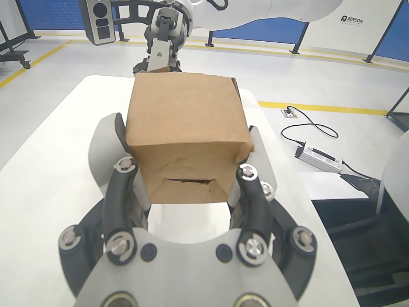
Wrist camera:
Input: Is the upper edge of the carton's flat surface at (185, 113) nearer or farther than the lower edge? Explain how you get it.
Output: Normal (right, down, forward): (0.10, -0.53, -0.84)
Result: Farther
